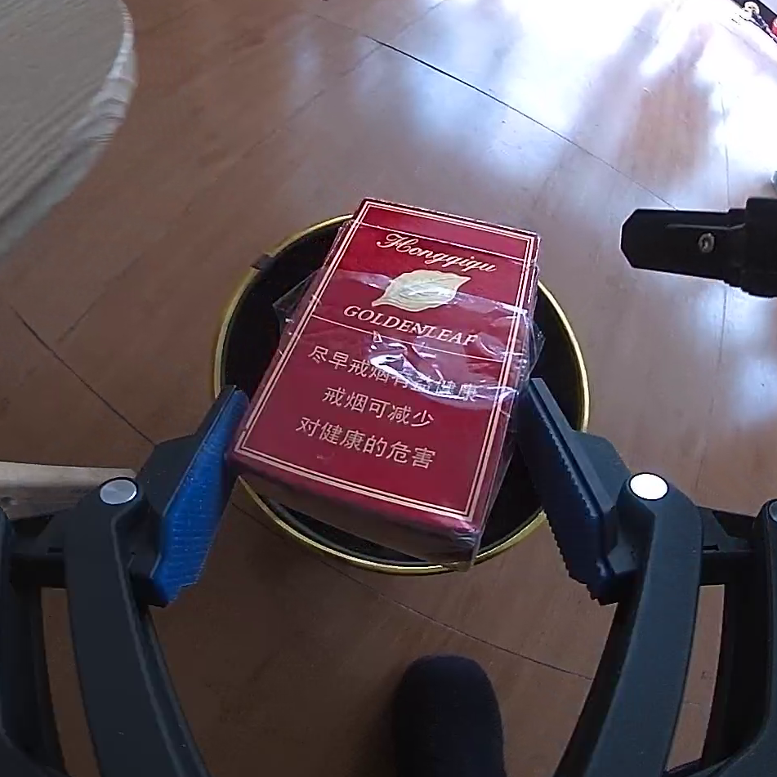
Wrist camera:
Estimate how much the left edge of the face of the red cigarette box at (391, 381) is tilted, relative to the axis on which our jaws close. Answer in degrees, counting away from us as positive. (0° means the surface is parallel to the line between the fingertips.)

2

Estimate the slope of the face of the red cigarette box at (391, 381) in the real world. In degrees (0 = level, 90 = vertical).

16°

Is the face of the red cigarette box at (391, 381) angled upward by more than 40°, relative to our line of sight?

nope

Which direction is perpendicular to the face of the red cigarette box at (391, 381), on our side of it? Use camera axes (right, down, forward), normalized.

x=0.00, y=-0.50, z=-0.86

